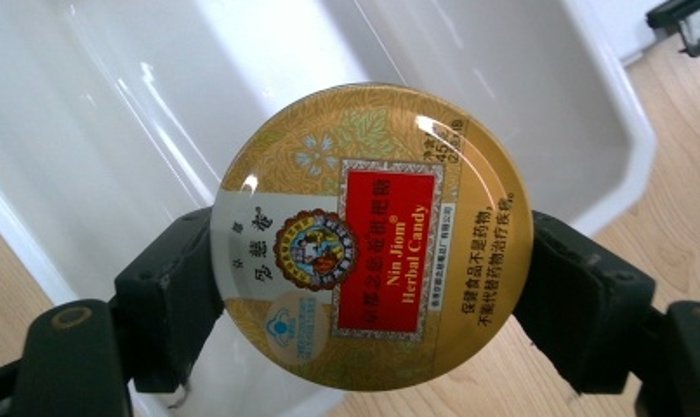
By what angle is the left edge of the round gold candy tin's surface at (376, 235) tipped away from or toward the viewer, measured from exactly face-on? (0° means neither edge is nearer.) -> 5 degrees toward
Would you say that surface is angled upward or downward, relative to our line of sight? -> down
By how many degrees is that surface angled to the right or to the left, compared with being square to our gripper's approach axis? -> 2 degrees left
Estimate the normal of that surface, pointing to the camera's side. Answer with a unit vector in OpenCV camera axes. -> (0.01, 0.20, -0.98)
